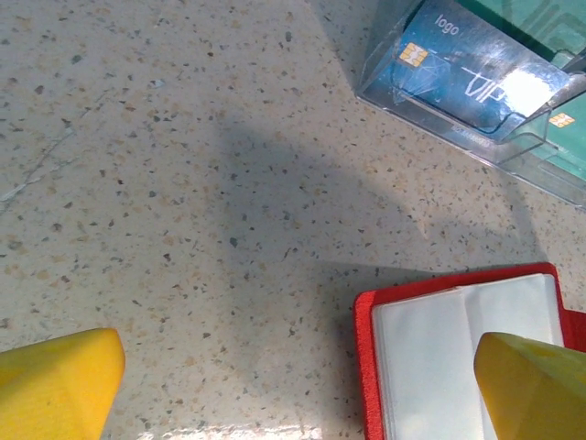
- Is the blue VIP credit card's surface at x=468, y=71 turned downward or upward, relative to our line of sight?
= Down
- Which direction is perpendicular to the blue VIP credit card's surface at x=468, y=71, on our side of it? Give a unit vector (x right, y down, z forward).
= [-0.05, 0.76, -0.65]
